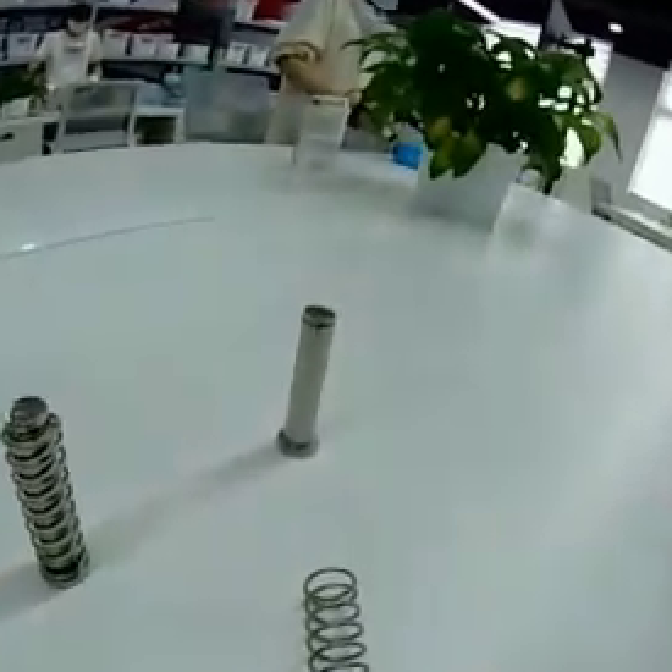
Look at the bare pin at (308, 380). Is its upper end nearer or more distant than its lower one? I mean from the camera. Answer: Nearer
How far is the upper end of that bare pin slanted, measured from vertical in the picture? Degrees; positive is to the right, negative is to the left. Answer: 10
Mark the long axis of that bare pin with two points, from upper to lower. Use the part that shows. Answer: (321, 306) and (295, 454)
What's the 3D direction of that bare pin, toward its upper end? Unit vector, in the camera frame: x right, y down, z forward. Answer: x=0.18, y=-0.88, z=-0.43
